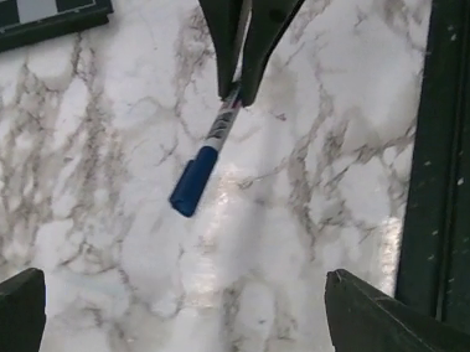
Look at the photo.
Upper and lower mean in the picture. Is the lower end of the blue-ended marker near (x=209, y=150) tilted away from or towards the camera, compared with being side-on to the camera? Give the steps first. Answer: Ends: lower (x=178, y=212); upper (x=242, y=86)
Axis, upper to lower (right, down, forward): x=-0.28, y=0.65, z=-0.71
Result: towards the camera
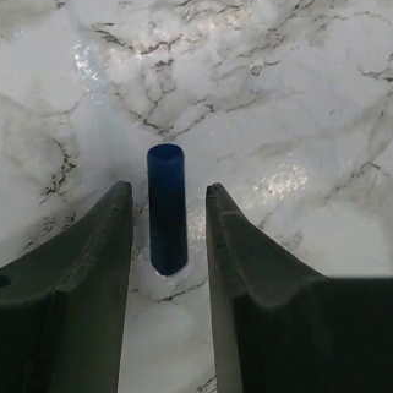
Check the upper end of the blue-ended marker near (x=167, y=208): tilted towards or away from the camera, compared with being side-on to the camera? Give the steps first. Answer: Ends: upper (x=163, y=144); lower (x=170, y=274)
Axis, lower to upper (right, down, forward): x=-0.03, y=-0.90, z=-0.44
Result: towards the camera
